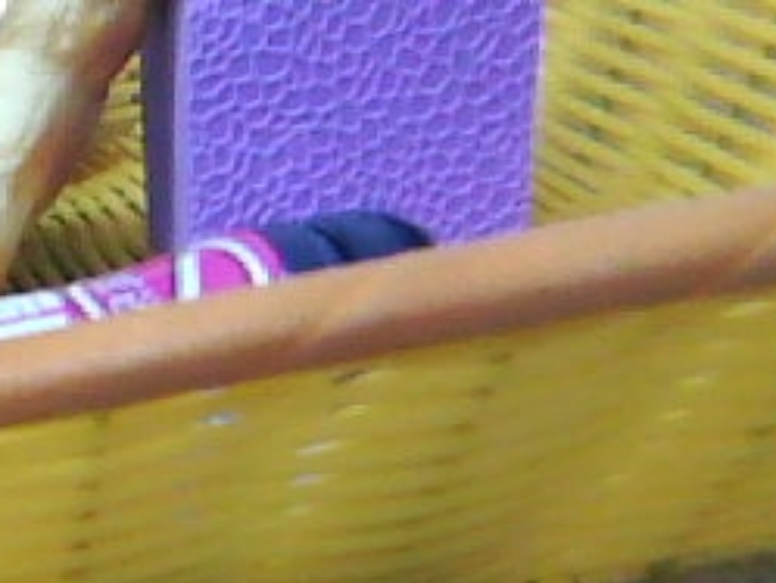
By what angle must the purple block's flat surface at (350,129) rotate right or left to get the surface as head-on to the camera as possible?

Turn it left by 16 degrees

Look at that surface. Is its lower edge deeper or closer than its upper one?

Deeper

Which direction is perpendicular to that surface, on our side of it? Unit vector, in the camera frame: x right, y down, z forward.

x=0.28, y=0.38, z=-0.88

